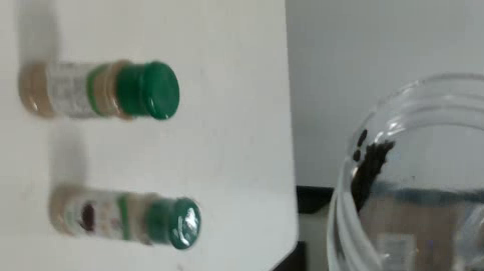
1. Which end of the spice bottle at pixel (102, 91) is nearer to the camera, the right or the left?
right
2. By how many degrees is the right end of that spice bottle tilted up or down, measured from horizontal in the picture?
1° down
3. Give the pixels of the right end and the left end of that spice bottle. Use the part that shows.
(179, 92) and (19, 90)
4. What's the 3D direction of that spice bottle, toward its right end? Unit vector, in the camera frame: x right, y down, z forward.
x=0.90, y=0.02, z=-0.44
